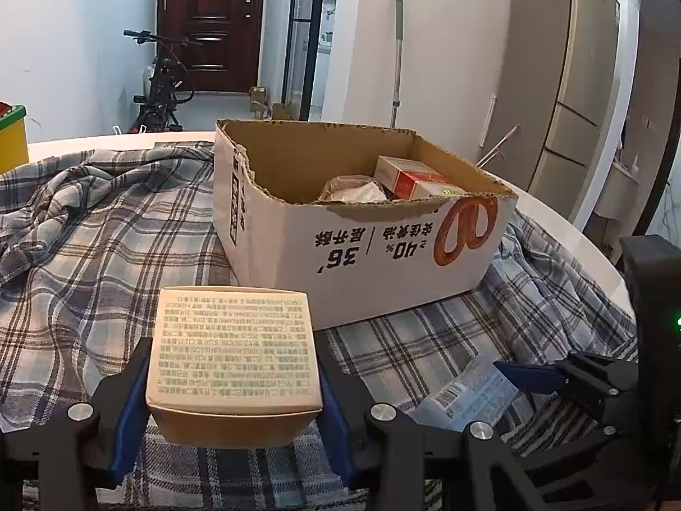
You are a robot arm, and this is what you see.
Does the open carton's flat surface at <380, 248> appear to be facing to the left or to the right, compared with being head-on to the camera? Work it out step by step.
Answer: Normal (right, down, forward): x=0.46, y=0.57, z=-0.68
Result: Right.
